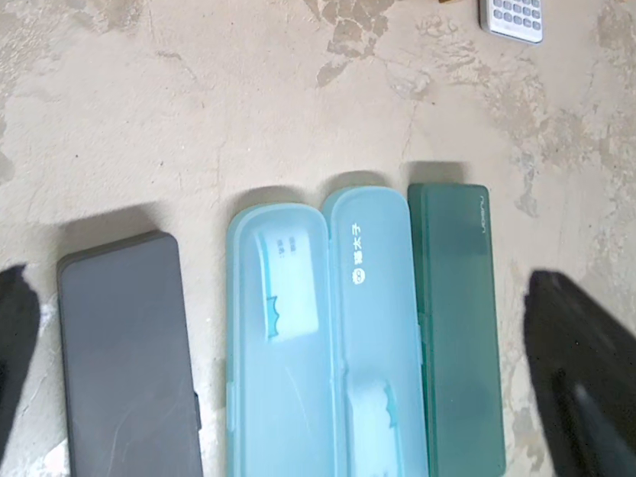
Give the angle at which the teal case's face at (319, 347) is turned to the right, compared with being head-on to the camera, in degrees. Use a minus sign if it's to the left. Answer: 32
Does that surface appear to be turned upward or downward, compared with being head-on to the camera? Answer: Downward.
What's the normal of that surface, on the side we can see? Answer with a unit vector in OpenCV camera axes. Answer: (0.52, 0.12, -0.85)
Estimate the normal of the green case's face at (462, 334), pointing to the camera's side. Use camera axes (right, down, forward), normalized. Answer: (0.51, 0.14, -0.85)
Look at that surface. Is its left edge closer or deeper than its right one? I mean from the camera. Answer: Closer.
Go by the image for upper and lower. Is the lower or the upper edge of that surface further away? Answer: The lower edge.
